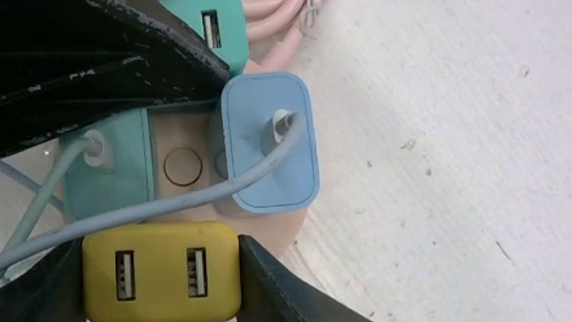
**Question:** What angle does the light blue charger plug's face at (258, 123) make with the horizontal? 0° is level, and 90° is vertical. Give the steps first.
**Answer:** Normal (right, down, forward): x=0.30, y=-0.16, z=-0.94
Up: x=0.24, y=-0.11, z=-0.96
Result: 4 degrees

